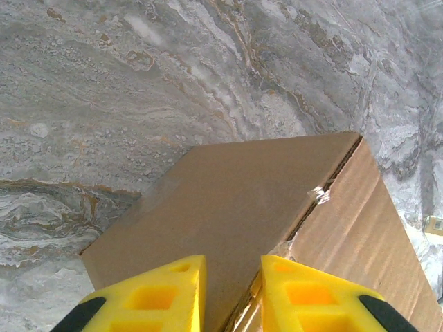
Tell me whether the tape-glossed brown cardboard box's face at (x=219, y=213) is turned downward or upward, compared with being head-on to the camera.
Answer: up
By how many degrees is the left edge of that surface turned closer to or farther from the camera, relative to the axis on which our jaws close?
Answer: 32 degrees farther
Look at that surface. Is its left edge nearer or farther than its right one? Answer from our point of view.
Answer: farther
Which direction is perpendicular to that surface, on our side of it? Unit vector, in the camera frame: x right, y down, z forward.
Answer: (-0.54, -0.76, -0.36)
